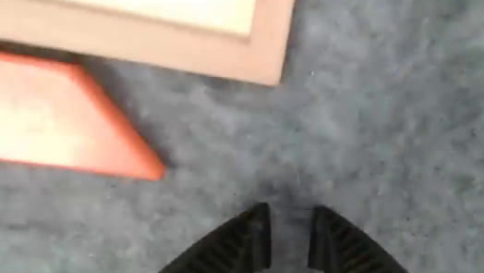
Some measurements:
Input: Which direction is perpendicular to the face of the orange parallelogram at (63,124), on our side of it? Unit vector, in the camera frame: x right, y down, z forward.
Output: (-0.01, 0.18, -0.98)
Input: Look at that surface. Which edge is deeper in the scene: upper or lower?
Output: the lower edge
